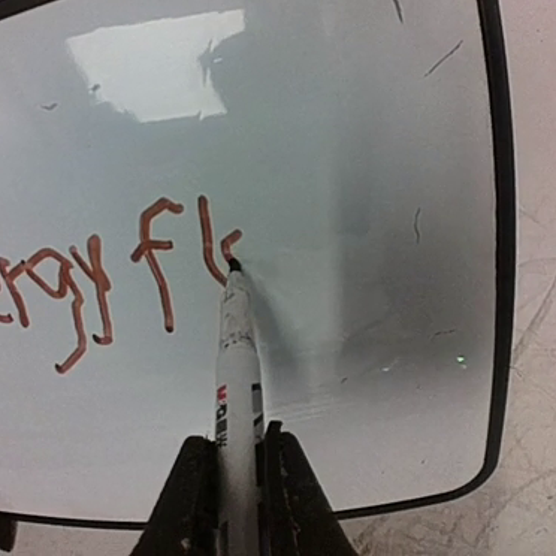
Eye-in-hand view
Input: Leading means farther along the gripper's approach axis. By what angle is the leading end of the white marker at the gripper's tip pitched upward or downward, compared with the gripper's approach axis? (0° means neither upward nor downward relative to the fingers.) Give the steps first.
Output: Ends: upper <235, 259>; lower <240, 555>
Axis, lower to upper (right, down, forward): x=-0.08, y=-0.47, z=0.88
Fingers: x=-0.07, y=-0.58, z=0.82
Result: 7 degrees down
